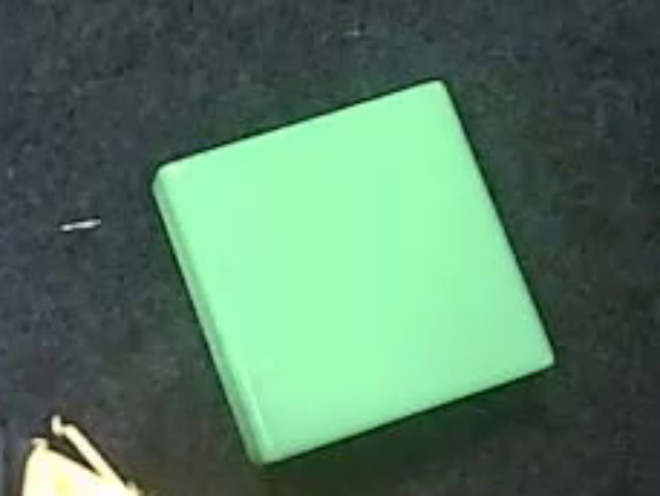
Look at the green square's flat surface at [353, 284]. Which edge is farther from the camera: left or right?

the right edge

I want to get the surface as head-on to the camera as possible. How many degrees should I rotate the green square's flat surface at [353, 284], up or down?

turn it down by 9°

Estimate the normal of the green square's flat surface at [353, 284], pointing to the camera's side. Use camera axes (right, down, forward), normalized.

(0.22, -0.18, -0.96)

